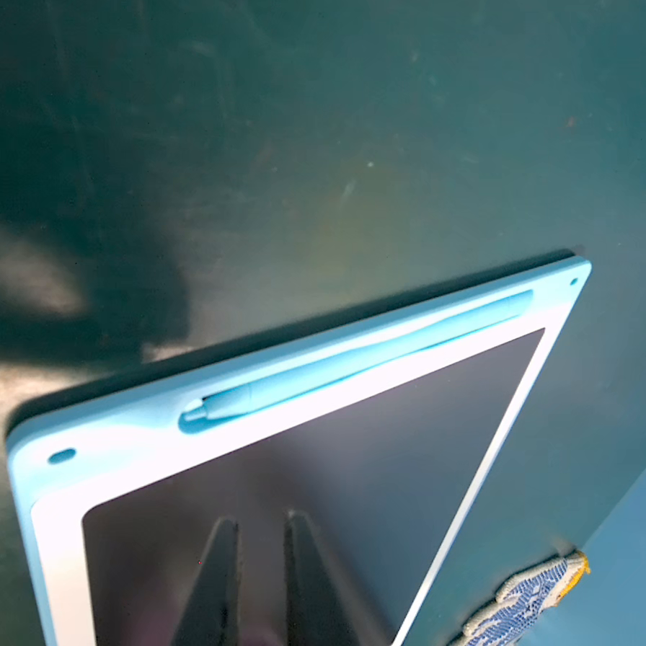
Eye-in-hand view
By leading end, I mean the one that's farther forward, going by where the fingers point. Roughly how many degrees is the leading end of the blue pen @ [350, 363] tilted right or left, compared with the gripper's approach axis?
62° right.
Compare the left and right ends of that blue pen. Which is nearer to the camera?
Left.
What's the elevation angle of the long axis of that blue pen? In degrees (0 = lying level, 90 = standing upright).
0°.
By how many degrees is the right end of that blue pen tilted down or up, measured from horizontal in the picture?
19° up.
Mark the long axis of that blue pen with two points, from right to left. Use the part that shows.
[532, 300] and [179, 422]
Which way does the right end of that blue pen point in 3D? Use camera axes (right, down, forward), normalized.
(0.82, -0.23, 0.53)
